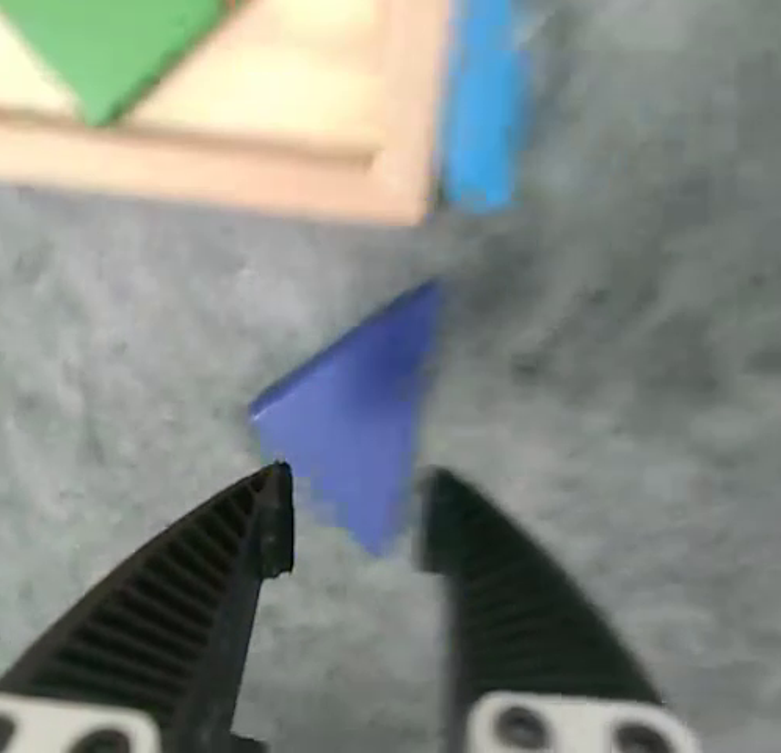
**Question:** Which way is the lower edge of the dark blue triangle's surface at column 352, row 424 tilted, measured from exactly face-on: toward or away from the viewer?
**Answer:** Away

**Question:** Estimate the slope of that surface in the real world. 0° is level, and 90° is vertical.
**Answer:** 3 deg

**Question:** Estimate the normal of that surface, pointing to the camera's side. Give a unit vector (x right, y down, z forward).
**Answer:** [0.02, 0.45, -0.89]

